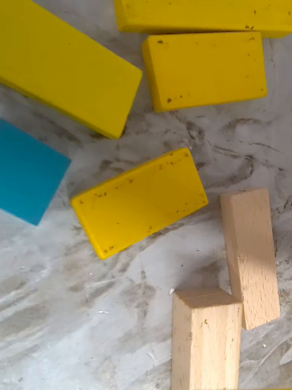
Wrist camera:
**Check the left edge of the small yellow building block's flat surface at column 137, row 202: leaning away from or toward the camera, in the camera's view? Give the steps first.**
Normal (right, down, forward): x=0.26, y=0.06, z=-0.96
Result: Toward the camera.

